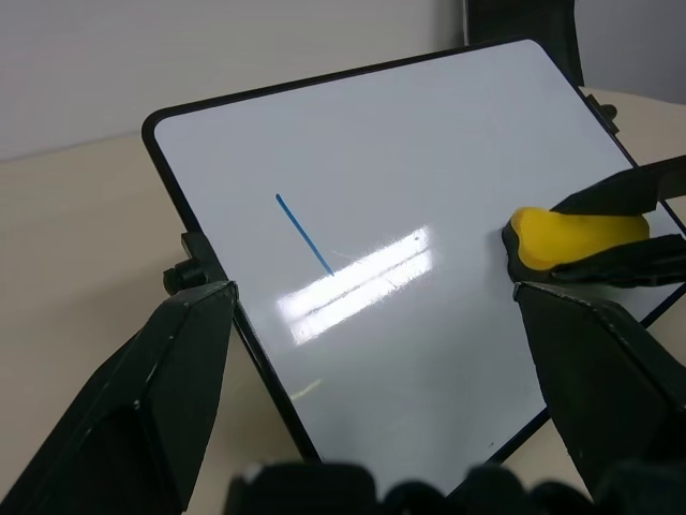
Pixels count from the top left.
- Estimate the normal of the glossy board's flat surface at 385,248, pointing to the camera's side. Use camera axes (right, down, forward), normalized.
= (0.31, -0.39, -0.87)
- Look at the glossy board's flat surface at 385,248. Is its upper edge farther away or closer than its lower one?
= Farther away.
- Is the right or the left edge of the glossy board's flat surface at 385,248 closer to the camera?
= The left edge.
